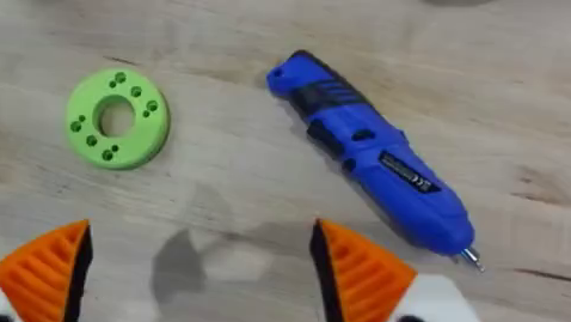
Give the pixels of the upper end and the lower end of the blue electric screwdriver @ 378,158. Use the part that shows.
285,57 and 481,271

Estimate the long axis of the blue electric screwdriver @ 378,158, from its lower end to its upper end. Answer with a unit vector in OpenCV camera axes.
x=-0.64, y=-0.75, z=0.18

